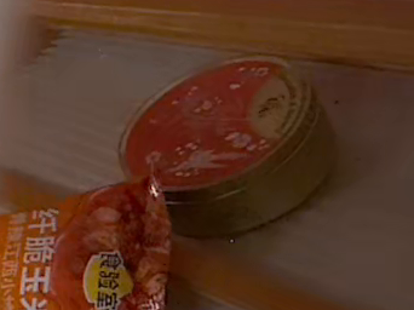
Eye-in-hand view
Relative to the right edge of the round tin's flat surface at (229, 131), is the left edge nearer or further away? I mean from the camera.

Further away.

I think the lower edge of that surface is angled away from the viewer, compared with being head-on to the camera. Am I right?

No.

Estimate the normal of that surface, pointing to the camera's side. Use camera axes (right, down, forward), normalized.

[-0.35, -0.67, -0.65]

